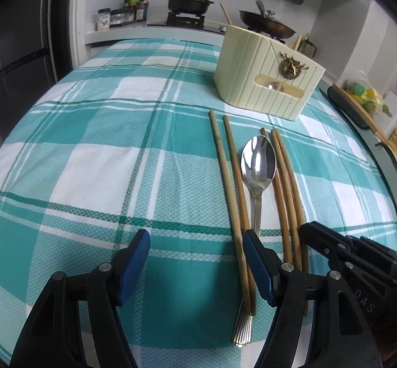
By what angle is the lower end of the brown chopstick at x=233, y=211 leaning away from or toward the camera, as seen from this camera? 32 degrees toward
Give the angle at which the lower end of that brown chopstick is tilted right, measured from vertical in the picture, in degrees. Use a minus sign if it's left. 10
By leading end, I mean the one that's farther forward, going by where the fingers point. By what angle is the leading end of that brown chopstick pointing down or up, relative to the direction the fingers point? 43 degrees up
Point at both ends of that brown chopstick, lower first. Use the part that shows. x=247, y=312 and x=210, y=110
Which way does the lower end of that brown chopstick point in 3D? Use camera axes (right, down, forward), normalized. x=0.09, y=0.84, z=-0.53
